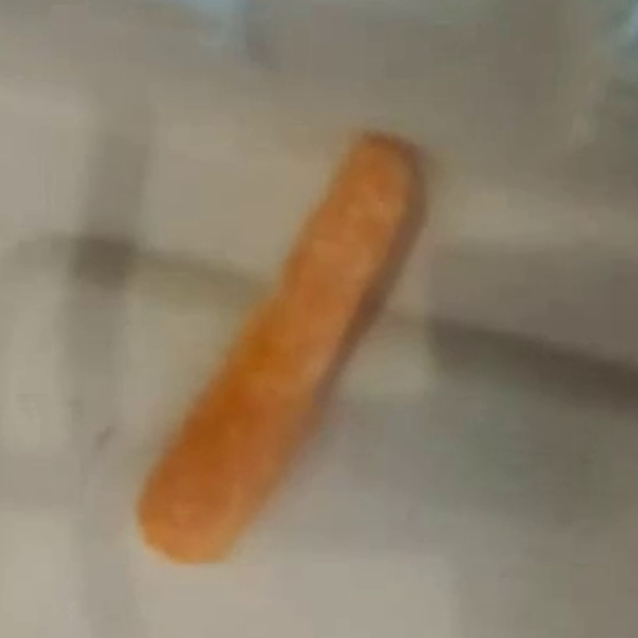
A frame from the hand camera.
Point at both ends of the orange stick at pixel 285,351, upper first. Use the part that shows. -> 406,145 and 165,555
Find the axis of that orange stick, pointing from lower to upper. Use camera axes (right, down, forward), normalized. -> (0.50, -0.83, -0.24)
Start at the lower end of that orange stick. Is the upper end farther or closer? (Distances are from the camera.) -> closer
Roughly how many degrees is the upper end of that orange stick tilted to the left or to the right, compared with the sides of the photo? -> right by 30 degrees
